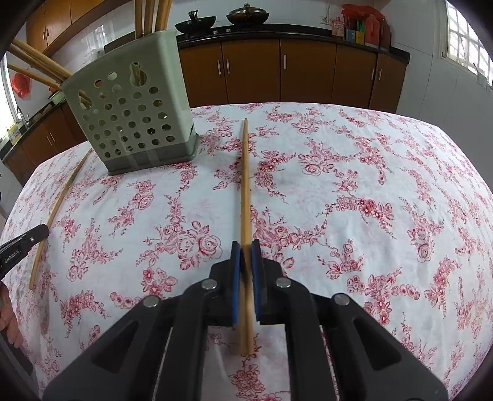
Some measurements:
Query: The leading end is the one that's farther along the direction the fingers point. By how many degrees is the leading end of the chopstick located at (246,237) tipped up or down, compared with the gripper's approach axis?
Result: Up by 36 deg.
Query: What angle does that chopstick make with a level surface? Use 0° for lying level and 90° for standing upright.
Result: 1 deg.
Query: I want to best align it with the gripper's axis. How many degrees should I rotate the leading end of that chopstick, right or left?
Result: Turn it right by 1 deg.
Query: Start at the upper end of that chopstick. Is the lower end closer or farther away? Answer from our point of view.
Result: Closer.
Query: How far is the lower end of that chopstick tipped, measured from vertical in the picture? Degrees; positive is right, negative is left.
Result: 1
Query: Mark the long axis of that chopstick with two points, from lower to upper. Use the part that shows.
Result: (247,355) and (244,118)
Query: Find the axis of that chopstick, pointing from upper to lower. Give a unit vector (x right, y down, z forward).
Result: (0.01, 0.77, -0.64)
